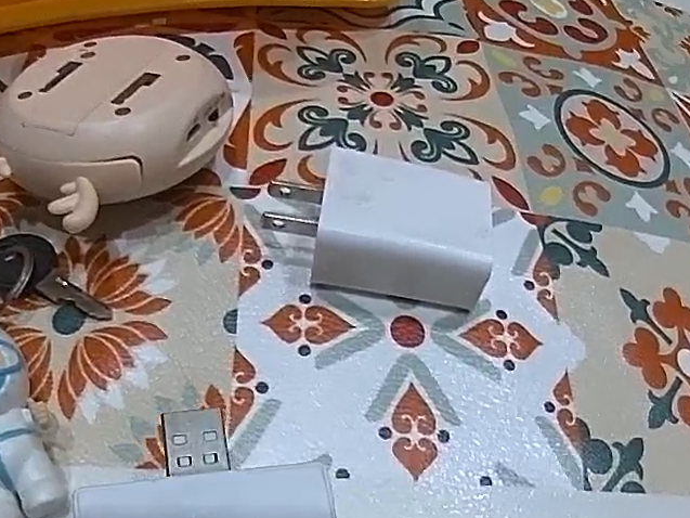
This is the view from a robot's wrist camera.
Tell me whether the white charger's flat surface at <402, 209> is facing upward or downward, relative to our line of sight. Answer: Up.
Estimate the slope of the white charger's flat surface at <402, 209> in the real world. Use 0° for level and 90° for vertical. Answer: 3 degrees.
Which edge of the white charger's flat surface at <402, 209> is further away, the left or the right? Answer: Right.
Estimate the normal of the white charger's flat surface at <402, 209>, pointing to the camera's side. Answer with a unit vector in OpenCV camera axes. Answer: (0.15, -0.59, -0.79)
